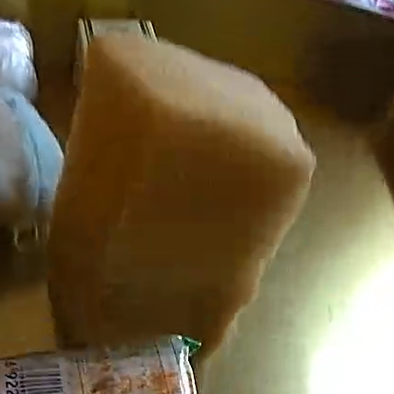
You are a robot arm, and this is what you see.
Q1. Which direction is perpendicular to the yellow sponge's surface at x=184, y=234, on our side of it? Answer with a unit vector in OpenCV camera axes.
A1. (0.18, 0.66, -0.73)

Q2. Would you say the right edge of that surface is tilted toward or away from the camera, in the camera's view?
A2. away

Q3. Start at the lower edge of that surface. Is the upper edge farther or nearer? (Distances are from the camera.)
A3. nearer

